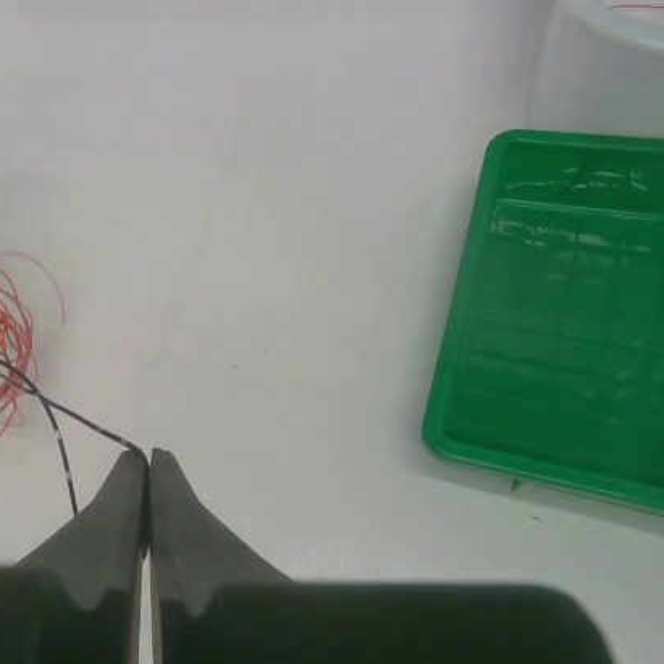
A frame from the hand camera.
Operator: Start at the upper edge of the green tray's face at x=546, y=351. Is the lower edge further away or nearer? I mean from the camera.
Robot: Nearer
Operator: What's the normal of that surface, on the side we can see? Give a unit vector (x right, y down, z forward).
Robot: [0.06, -0.46, -0.89]
